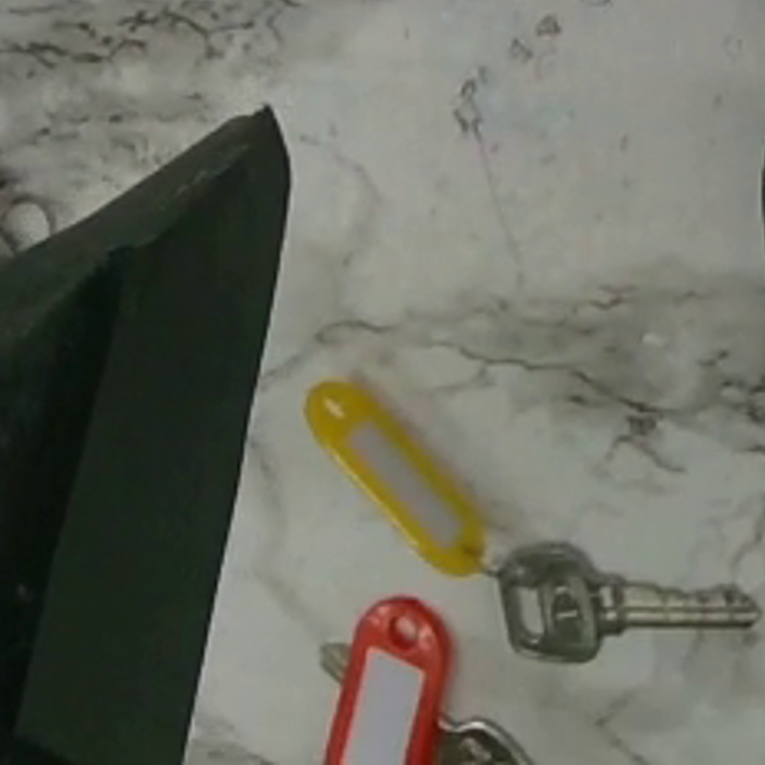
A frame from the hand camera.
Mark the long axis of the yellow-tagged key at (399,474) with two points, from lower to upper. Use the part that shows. (484,567) and (318,384)
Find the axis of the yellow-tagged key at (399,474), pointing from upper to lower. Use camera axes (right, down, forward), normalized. (0.69, 0.73, -0.04)
